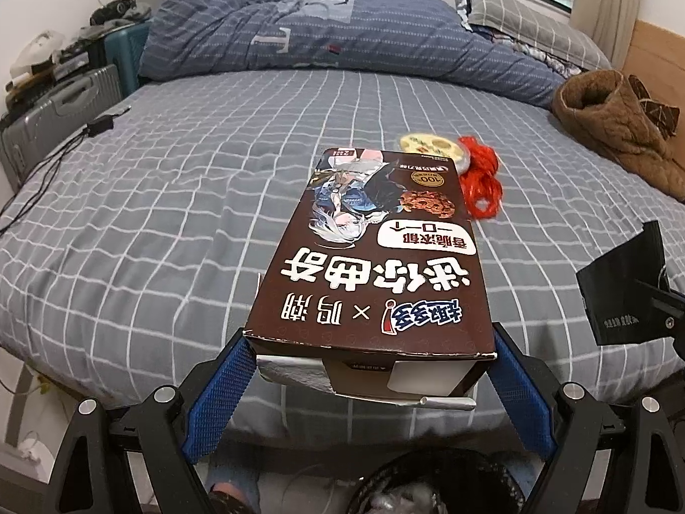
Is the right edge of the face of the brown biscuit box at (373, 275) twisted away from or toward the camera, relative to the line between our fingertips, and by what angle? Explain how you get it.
Normal (right, down, forward): x=-0.05, y=-0.71, z=-0.70
Line between the fingertips: x=1.00, y=0.01, z=-0.07
Result: 0°
